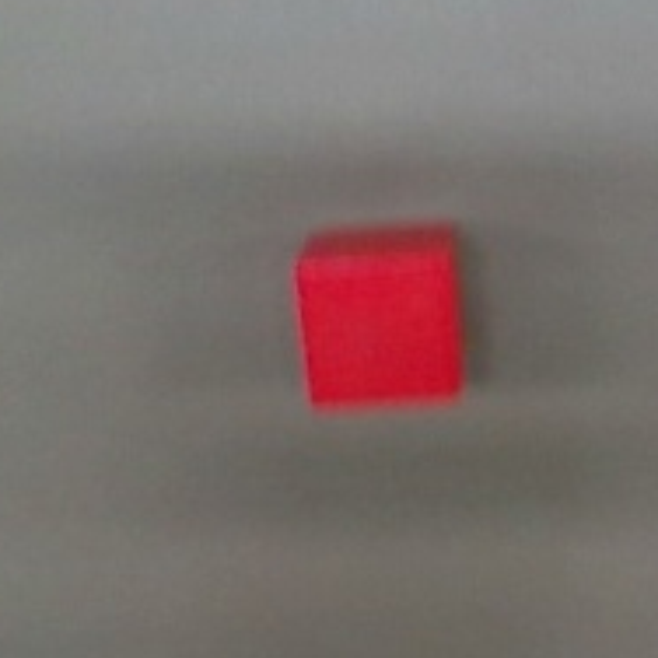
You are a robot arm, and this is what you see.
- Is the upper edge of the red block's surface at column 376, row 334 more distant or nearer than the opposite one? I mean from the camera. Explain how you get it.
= Normal (right, down, forward): x=-0.09, y=0.24, z=-0.97
Result: nearer
